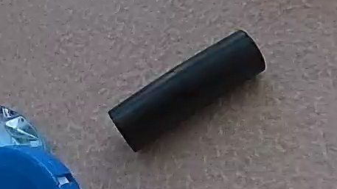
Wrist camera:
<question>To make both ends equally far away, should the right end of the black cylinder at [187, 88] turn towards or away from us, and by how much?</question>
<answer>turn it 6 degrees towards us</answer>
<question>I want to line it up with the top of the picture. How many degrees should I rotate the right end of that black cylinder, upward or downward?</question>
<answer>turn it 33 degrees down</answer>
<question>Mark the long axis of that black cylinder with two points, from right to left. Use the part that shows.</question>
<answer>[256, 45] and [121, 134]</answer>
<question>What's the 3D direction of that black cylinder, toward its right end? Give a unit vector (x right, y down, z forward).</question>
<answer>(0.83, -0.56, 0.07)</answer>
